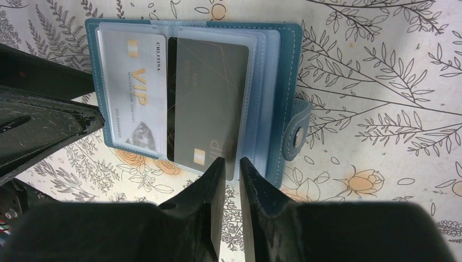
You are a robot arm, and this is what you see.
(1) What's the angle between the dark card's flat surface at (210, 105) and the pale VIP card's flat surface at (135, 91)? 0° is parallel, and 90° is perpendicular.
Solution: 1°
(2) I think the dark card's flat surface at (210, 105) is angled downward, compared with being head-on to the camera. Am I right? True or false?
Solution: True
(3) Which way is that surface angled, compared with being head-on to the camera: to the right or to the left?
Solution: Left
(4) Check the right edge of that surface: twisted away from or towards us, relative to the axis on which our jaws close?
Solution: Towards
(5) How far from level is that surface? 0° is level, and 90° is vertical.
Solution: 2°
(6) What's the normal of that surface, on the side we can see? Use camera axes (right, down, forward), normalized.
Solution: x=-0.40, y=0.31, z=-0.86
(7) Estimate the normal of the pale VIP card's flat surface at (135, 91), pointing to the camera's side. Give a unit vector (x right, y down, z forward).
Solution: x=-0.39, y=0.33, z=-0.86
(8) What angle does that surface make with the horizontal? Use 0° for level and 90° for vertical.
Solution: 2°
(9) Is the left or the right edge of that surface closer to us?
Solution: Right
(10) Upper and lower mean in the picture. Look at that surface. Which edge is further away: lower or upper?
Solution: Lower
